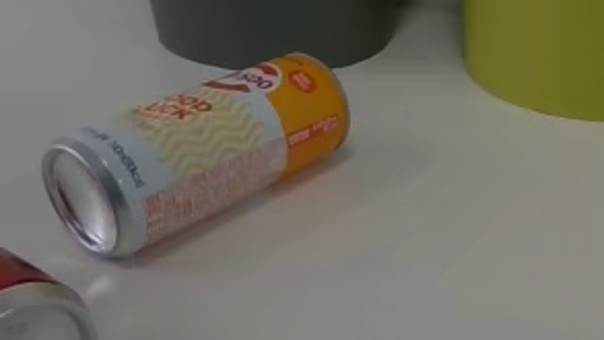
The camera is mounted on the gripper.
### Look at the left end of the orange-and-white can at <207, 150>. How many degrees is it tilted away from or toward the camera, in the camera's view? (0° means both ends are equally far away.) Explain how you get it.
Ends: left <62, 219>; right <341, 87>
Axis, right to left (right, down, forward): x=-0.69, y=0.39, z=-0.61
Result: Toward by 34 degrees.

